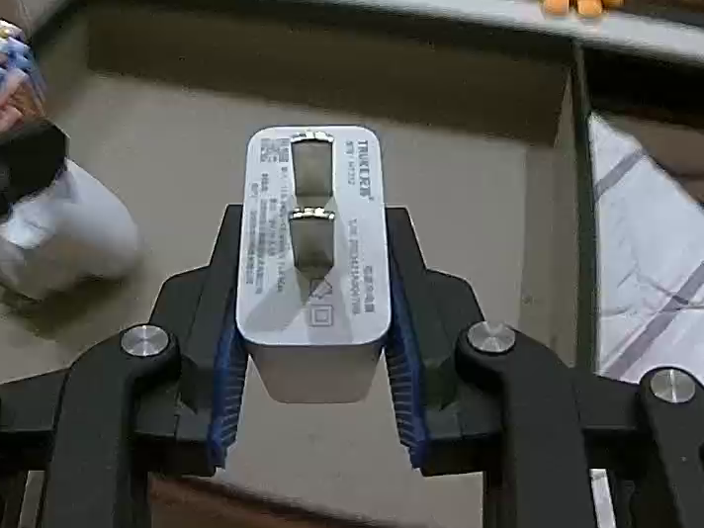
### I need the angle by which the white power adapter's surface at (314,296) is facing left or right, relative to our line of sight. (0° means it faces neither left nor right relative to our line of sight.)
right by 1°

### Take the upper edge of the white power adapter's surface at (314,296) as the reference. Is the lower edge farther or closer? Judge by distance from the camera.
closer

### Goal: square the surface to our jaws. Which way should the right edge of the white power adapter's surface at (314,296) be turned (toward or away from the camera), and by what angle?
turn it toward the camera by 1°

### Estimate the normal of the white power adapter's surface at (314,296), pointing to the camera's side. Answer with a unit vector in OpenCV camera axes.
x=0.07, y=-0.47, z=-0.88

